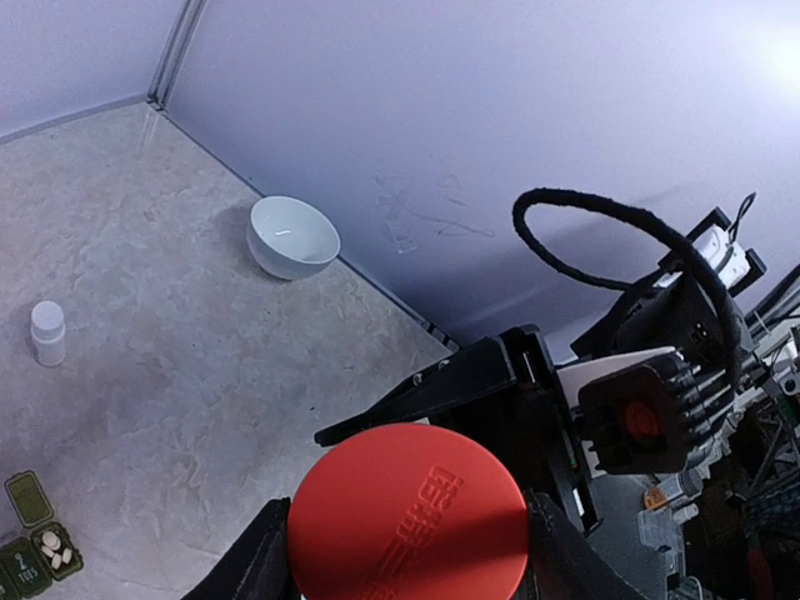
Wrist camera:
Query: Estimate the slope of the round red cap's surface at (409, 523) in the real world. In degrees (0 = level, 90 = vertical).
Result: 44°
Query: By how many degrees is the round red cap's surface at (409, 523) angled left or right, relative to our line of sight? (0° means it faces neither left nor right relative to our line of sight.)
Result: right by 2°
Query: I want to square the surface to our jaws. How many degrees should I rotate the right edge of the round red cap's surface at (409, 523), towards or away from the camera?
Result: turn it towards the camera by 1°
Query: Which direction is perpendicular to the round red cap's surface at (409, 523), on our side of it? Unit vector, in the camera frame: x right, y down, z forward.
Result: [0.01, -0.23, -0.97]
